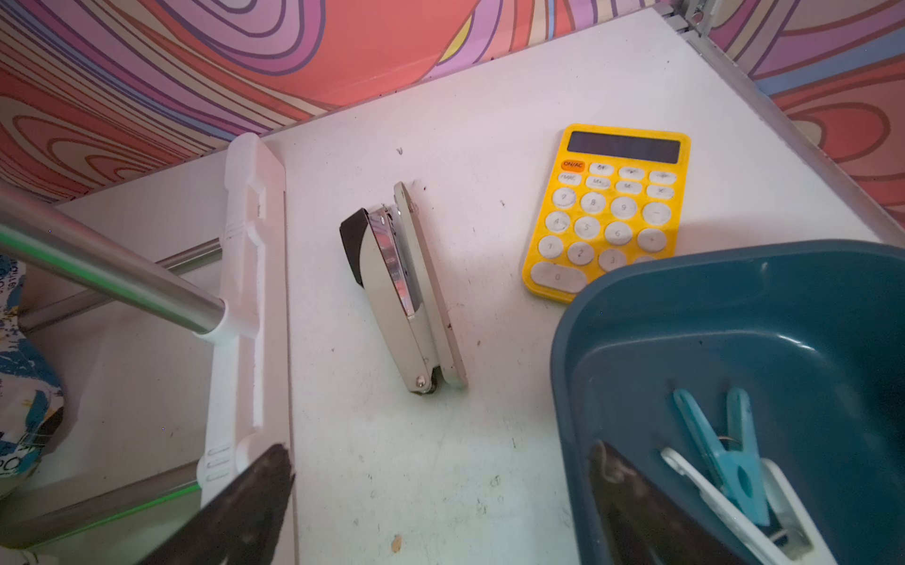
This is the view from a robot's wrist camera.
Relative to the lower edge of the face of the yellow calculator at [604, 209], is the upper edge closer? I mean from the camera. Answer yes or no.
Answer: No.
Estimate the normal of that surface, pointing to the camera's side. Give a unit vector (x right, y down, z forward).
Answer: (-0.19, -0.41, -0.89)
